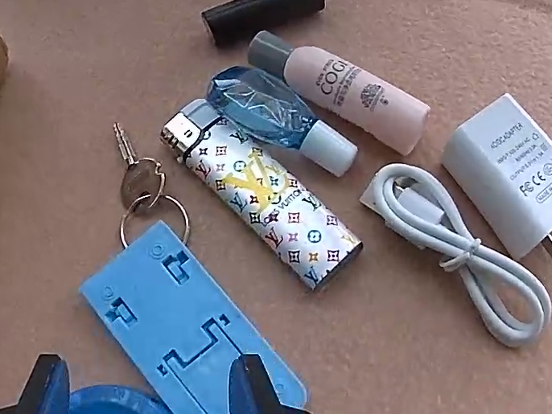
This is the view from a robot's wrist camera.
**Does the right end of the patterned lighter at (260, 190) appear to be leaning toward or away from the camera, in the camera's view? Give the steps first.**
Ends: right (339, 272); left (178, 111)
Axis, left to right (right, down, forward): x=0.67, y=0.67, z=-0.33
Result: Toward

